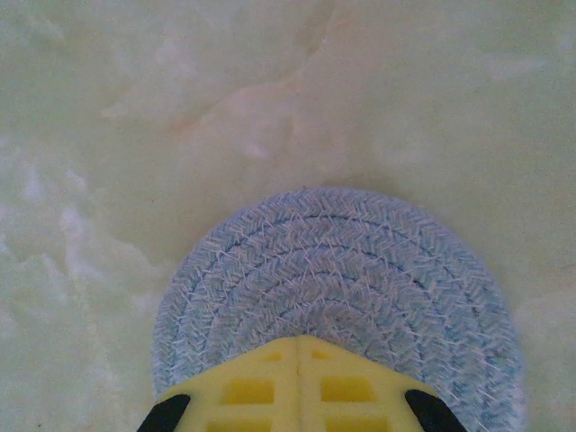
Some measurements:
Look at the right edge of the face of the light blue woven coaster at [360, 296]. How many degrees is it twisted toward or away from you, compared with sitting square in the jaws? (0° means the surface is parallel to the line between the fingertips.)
9° toward me
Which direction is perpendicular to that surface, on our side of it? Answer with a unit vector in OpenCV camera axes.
[-0.17, 0.03, -0.99]
